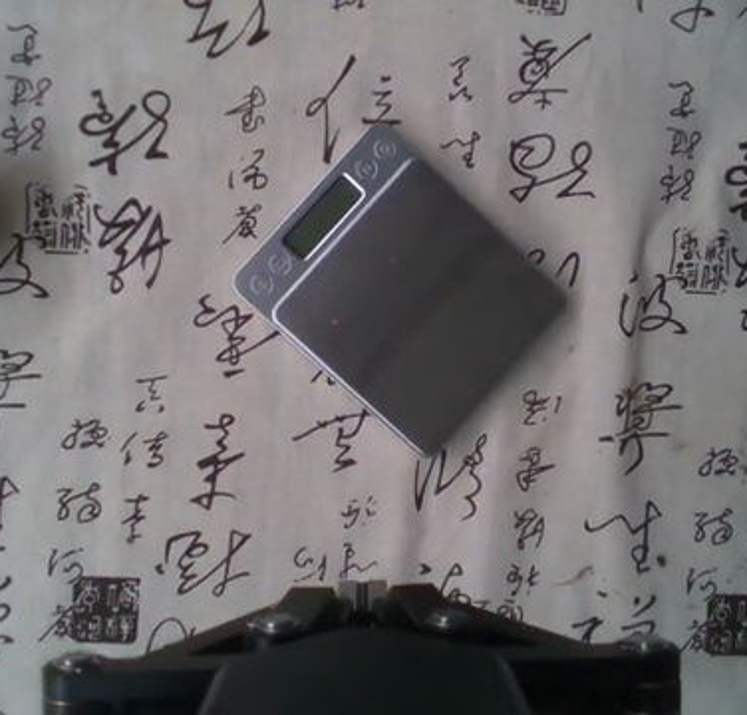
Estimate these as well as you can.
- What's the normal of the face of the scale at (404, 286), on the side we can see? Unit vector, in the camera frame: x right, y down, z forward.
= (0.10, 0.06, -0.99)
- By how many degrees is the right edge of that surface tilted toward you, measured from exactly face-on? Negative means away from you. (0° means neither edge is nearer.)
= -8
